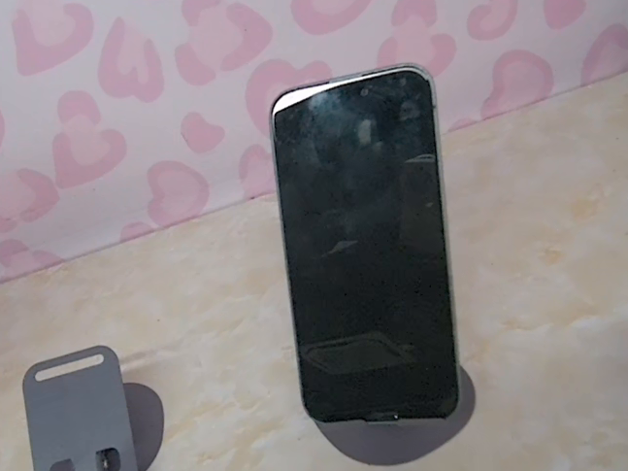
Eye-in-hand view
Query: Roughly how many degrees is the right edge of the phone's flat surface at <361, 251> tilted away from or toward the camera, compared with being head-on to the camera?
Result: 4 degrees toward the camera
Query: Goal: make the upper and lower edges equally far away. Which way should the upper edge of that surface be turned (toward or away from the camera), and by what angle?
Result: turn it 5 degrees away from the camera
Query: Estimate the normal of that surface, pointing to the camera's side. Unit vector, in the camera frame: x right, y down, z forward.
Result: [-0.14, 0.06, -0.99]
